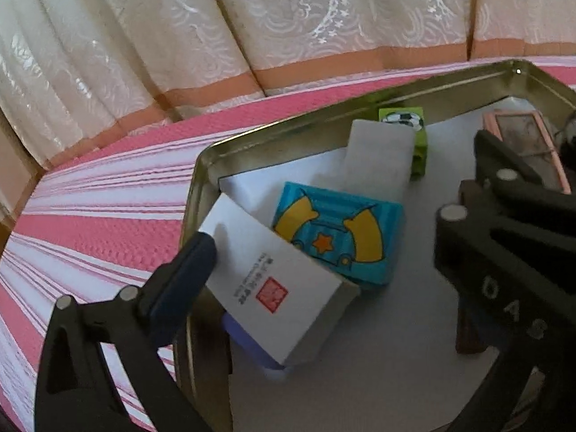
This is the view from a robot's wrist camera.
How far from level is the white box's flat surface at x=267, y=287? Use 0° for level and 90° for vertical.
16 deg
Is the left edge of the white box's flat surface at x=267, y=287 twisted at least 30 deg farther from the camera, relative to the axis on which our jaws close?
Nope
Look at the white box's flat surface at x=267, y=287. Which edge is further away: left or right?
Left
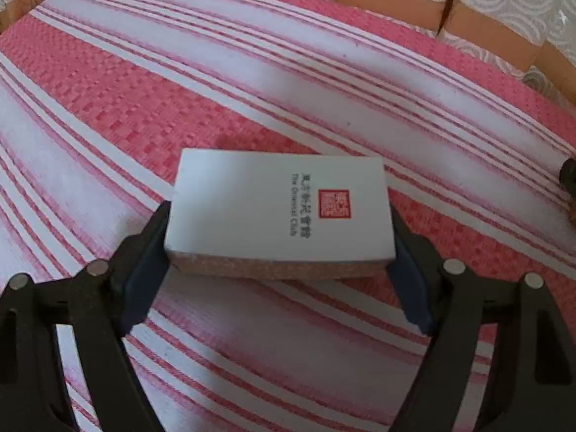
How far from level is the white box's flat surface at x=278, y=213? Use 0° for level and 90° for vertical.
4 deg
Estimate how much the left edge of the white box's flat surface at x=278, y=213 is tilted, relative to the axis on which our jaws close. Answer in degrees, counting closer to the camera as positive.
-1
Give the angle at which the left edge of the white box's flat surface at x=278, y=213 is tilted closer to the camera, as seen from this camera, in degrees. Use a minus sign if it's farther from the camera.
0
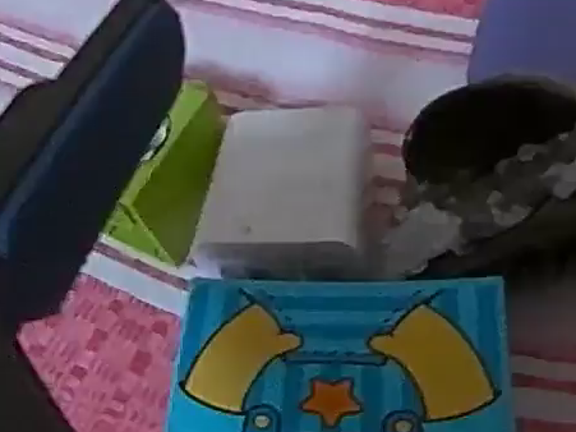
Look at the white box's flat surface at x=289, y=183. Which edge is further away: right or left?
Left
